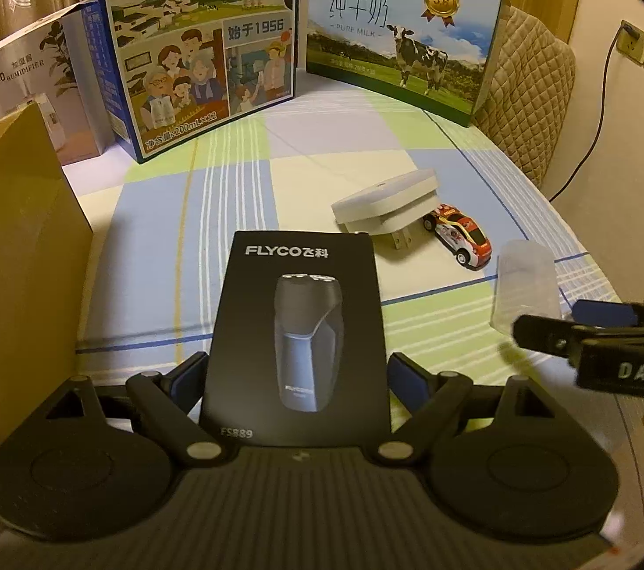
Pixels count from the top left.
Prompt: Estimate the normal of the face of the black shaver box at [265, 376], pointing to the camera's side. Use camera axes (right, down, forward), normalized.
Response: [0.01, -0.55, -0.83]

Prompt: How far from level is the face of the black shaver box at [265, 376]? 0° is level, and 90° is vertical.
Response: 4°

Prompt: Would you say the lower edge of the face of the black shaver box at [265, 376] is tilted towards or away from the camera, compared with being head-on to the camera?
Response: Towards the camera

